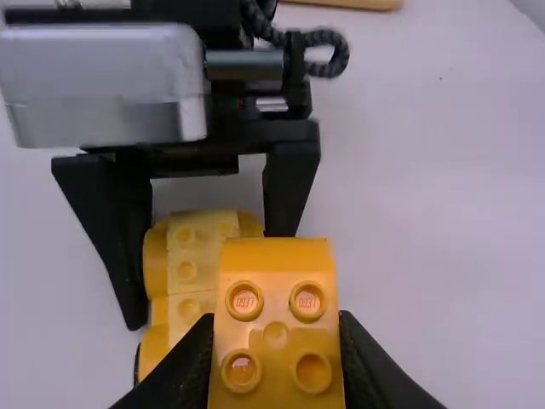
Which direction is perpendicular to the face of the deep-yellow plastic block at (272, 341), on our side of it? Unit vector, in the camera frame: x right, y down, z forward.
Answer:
x=0.05, y=-0.38, z=-0.92
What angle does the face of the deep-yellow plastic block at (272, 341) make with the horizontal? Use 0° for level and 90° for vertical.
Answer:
13°
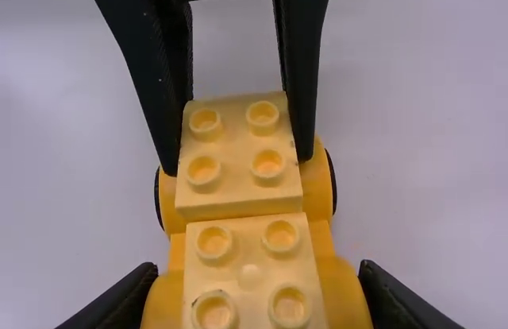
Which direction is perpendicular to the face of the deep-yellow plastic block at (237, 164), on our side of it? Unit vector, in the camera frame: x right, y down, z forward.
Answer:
x=-0.06, y=-0.50, z=-0.86
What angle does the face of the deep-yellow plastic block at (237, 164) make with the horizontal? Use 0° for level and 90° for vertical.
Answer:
7°
